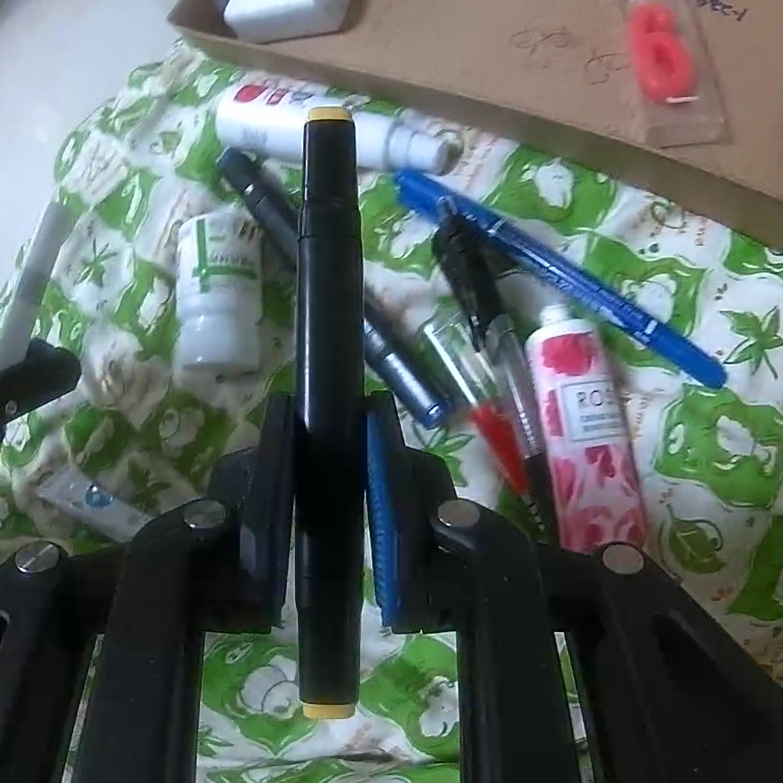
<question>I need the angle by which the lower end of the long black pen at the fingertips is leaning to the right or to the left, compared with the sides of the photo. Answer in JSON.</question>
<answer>{"direction": "right", "degrees": 1}</answer>
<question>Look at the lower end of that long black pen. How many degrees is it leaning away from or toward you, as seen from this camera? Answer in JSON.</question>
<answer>{"direction": "toward", "degrees": 5}</answer>
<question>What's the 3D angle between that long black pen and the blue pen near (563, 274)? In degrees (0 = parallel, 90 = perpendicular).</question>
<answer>48 degrees.</answer>
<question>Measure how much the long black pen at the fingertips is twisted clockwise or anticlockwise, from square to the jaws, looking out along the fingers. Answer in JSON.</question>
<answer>{"direction": "anticlockwise", "degrees": 1}</answer>
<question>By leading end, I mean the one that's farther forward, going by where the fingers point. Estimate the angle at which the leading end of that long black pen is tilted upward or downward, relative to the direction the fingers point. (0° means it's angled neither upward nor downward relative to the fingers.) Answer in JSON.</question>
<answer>{"direction": "up", "degrees": 57}</answer>
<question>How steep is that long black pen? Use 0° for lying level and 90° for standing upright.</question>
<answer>3 degrees.</answer>
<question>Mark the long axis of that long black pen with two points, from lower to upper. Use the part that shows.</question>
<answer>(331, 717) and (326, 107)</answer>
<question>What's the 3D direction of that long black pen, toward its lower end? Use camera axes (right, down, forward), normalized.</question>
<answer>(0.03, 0.99, -0.10)</answer>
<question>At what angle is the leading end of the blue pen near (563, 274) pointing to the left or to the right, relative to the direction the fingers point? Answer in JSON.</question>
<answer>{"direction": "left", "degrees": 45}</answer>
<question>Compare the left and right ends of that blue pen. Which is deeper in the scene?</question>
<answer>Left.</answer>
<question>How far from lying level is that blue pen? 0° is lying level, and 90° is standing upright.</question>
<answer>0 degrees.</answer>
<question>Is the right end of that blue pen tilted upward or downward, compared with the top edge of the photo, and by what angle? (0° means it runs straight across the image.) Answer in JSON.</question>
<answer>{"direction": "down", "degrees": 33}</answer>
